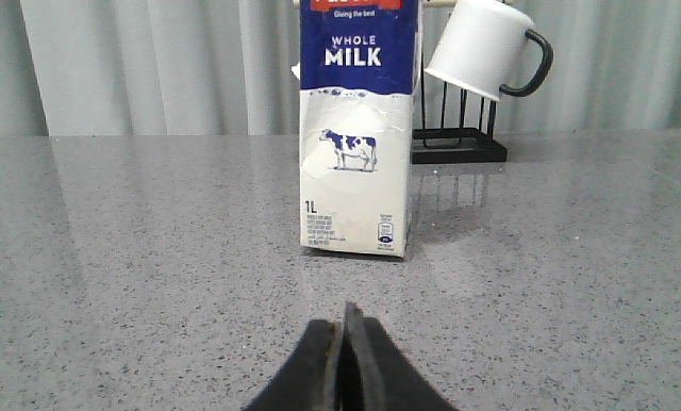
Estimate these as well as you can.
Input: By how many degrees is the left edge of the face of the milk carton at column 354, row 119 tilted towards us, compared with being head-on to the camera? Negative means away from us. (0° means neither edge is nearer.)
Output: -13
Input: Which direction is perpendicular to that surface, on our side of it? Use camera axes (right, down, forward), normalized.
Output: (-0.24, 0.26, -0.94)
